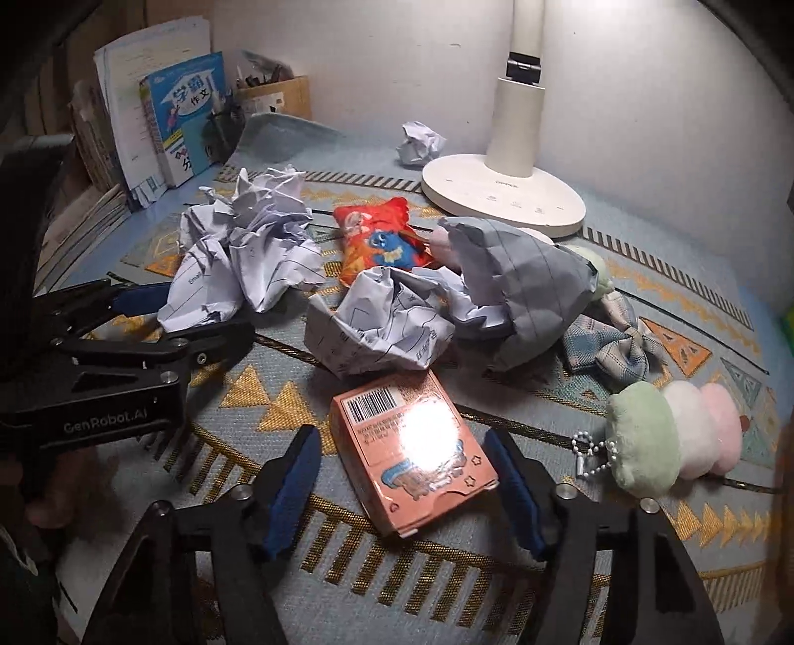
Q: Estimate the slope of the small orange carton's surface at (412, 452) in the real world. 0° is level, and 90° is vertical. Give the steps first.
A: Normal (right, down, forward): (0.07, -0.63, -0.77)
Up: (-0.01, -0.65, -0.76)
Result: 5°
